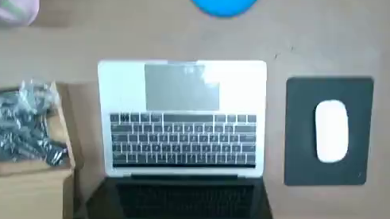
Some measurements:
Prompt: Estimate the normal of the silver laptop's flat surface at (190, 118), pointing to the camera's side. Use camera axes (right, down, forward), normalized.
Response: (-0.10, -0.01, -1.00)

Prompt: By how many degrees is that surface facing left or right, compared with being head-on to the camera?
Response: Left by 6°.

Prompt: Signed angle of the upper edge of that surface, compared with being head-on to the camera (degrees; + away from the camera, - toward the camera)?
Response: -1

